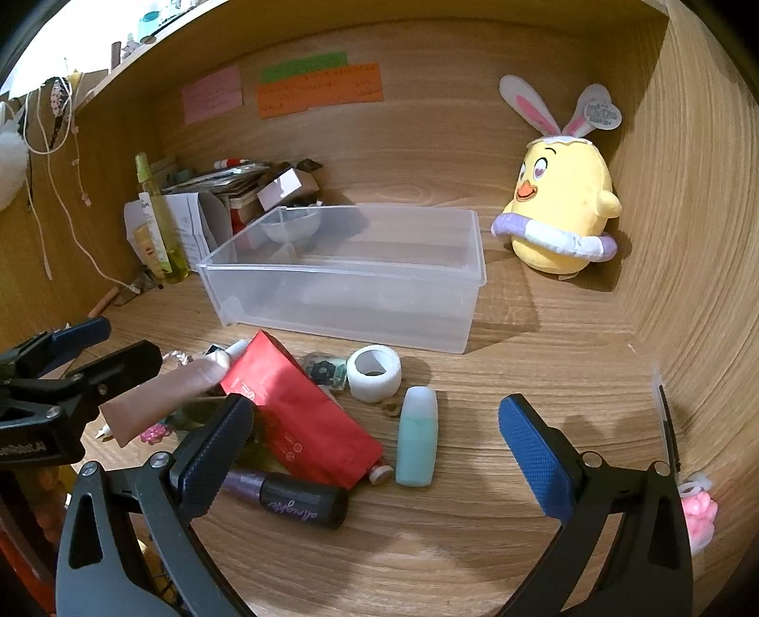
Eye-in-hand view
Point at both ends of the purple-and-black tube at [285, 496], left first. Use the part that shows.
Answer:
[224, 476] and [347, 510]
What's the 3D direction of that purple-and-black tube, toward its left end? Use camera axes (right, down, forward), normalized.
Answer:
(-0.98, 0.01, 0.21)
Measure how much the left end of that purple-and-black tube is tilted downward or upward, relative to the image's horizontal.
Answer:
15° up
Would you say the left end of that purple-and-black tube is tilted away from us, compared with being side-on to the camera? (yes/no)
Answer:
yes
